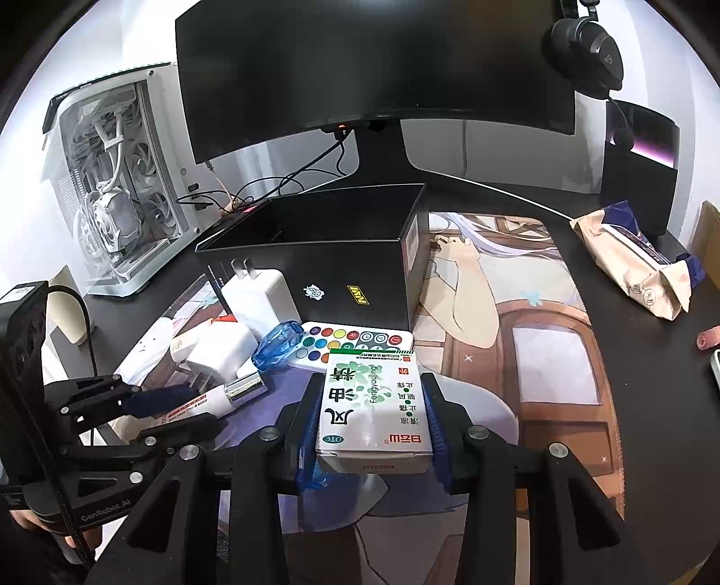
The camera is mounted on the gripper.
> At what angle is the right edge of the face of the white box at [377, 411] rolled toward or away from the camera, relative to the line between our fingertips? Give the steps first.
Normal (right, down, forward): (0.03, -0.86, -0.50)
Line between the fingertips: (1.00, 0.00, -0.04)
Result: 3 degrees away
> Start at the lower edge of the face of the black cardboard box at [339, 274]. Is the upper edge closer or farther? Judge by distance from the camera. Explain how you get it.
Normal (right, down, forward): (-0.32, 0.59, -0.74)
Result: closer
